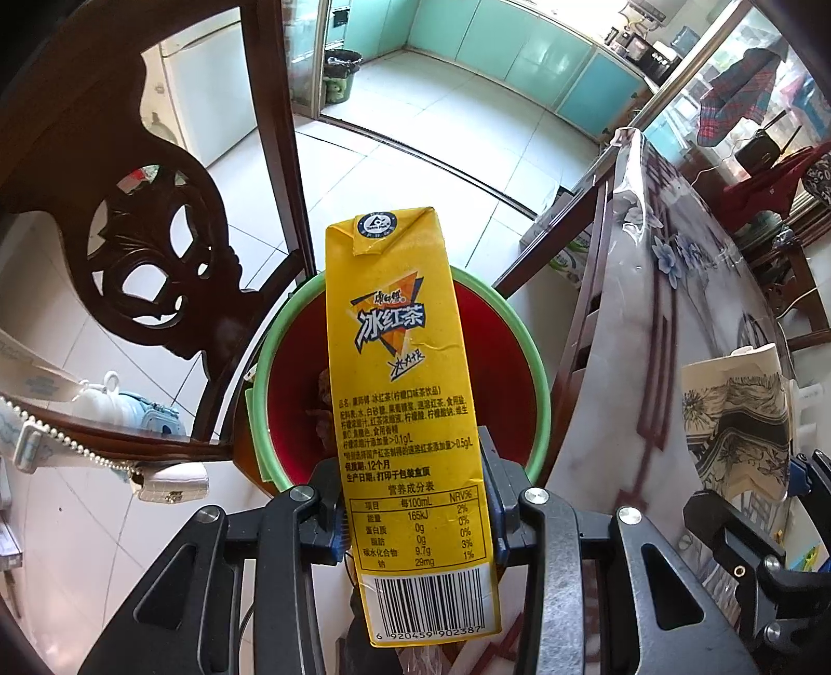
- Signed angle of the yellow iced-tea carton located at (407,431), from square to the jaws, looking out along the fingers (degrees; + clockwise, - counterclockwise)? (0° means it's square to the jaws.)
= -9
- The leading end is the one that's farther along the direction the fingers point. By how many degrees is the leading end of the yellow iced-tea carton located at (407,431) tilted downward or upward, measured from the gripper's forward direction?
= up by 60 degrees
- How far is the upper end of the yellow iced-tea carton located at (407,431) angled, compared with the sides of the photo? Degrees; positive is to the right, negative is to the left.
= -8
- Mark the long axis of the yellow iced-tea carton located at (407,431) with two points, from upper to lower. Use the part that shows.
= (380,211) and (441,645)
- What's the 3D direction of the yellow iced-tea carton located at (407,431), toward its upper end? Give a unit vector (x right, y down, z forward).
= [-0.14, -0.95, 0.29]
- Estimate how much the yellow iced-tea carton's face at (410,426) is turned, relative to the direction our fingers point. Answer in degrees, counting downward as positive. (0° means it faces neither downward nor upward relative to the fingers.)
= -30
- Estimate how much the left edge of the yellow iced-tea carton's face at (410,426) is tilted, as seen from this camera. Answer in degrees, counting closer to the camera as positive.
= -4
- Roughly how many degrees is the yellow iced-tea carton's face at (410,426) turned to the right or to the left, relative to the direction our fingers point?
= left by 4 degrees
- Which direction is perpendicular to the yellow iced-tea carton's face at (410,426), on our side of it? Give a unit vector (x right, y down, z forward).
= [-0.05, -0.29, -0.96]
